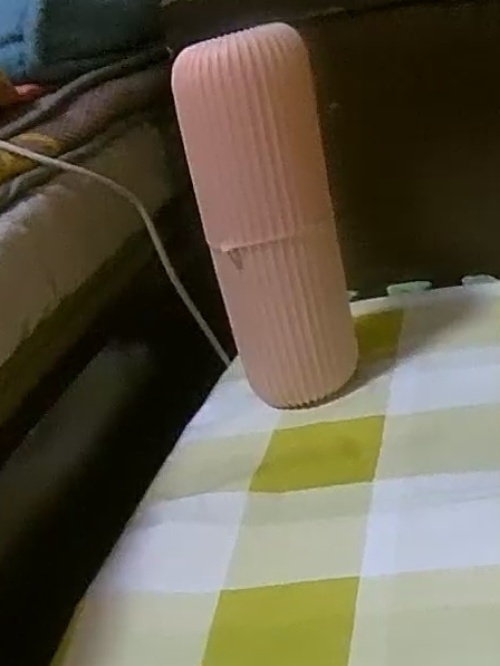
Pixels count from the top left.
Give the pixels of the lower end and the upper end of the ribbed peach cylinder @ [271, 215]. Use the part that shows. [311, 404] and [241, 30]
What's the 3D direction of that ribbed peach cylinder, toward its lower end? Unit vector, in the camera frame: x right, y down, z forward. x=0.25, y=0.89, z=0.38
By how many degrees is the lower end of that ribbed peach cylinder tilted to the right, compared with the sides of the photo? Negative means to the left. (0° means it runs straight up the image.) 11
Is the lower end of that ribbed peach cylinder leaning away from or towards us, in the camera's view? Away
